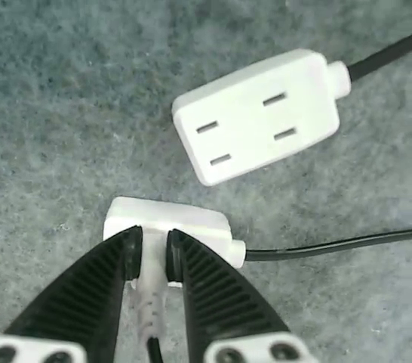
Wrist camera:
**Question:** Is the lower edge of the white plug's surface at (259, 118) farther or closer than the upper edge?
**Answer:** Farther

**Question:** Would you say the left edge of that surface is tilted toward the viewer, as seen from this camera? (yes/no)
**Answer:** Yes

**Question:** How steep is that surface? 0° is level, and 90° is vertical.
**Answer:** 4 deg

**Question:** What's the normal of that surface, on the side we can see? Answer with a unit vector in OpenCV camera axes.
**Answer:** [0.07, 0.37, -0.93]

